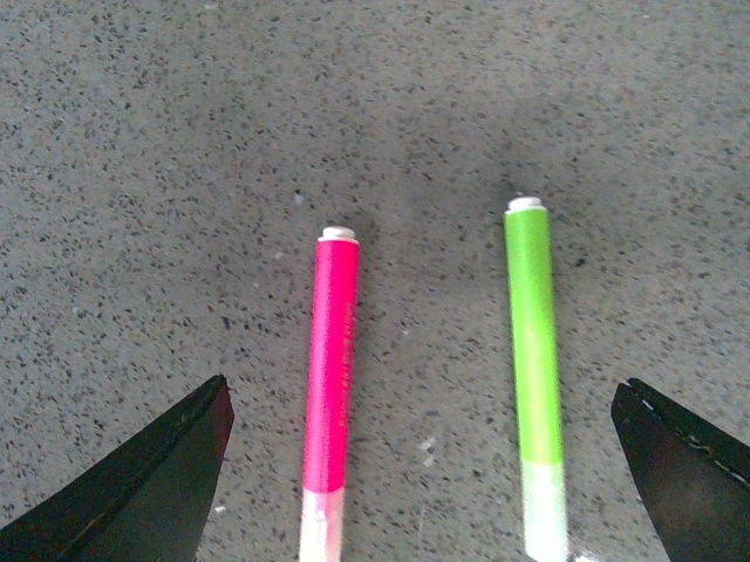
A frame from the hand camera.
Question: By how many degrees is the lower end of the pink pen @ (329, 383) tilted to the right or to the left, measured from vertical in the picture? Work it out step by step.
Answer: Ends: lower (318, 561); upper (339, 227)
Result: 4° left

